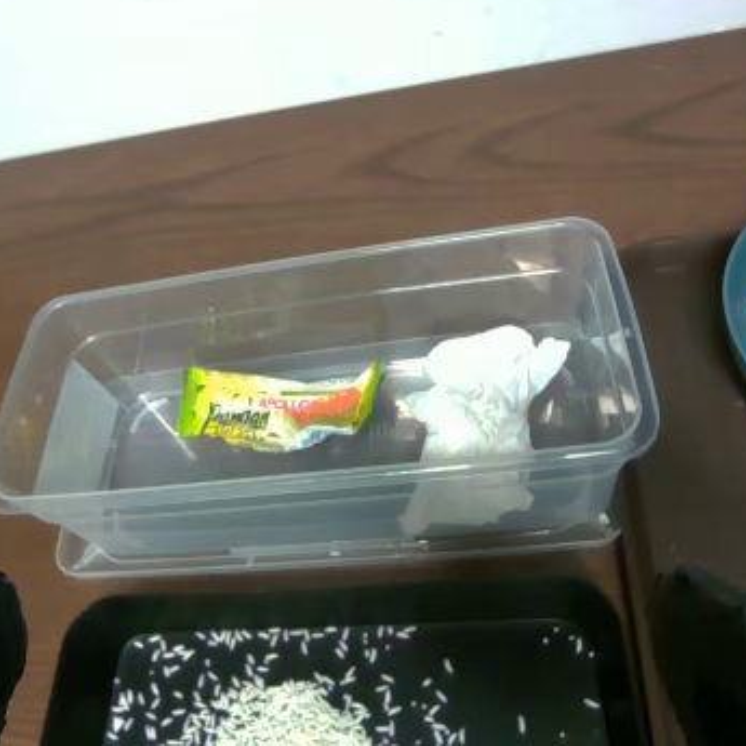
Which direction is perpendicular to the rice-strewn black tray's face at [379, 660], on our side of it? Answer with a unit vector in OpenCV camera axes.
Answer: x=-0.19, y=-0.53, z=-0.83
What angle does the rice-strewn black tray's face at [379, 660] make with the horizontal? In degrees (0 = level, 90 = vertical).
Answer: 2°.
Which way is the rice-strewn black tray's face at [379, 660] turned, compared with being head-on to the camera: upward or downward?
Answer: Upward.
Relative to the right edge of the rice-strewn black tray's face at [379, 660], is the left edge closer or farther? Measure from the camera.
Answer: Farther.
